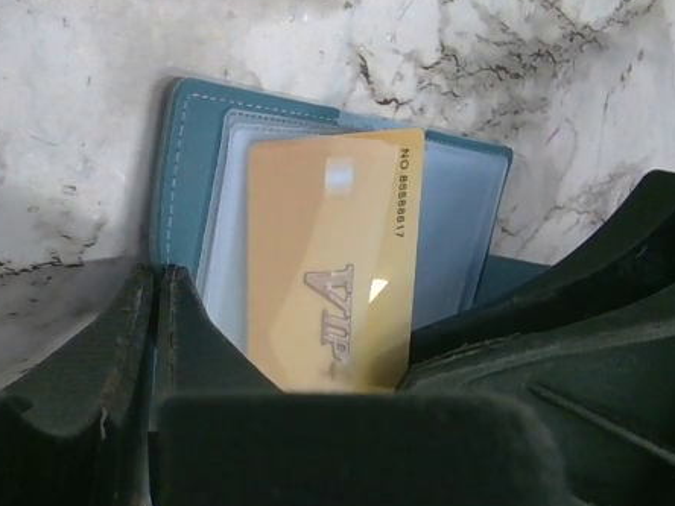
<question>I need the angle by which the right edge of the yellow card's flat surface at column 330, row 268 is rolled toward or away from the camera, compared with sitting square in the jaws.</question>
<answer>20 deg away</answer>
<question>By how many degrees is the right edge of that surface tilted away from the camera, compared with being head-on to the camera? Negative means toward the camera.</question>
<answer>34</answer>
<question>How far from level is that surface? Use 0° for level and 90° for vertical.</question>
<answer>17 deg</answer>
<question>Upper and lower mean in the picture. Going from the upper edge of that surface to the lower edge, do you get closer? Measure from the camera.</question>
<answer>No</answer>
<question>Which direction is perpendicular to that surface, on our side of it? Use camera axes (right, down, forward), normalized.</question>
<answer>[0.55, 0.28, -0.79]</answer>
